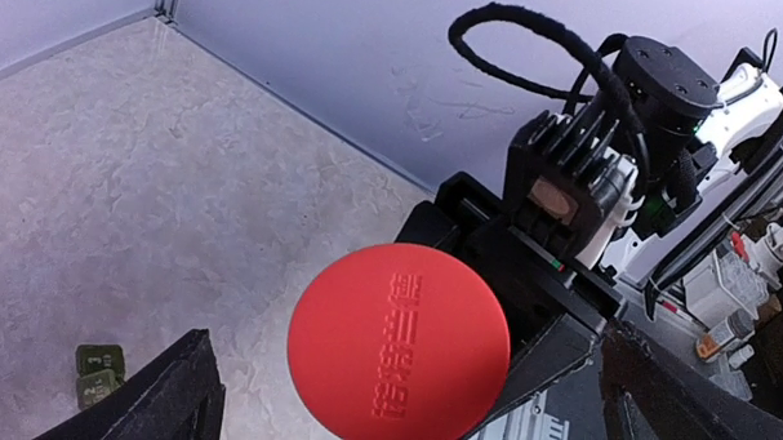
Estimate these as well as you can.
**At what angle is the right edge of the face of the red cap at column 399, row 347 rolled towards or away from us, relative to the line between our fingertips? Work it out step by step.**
Normal (right, down, forward): [0.04, -0.35, -0.94]
Line between the fingertips: [1.00, -0.02, -0.04]
Result: away from us by 5 deg

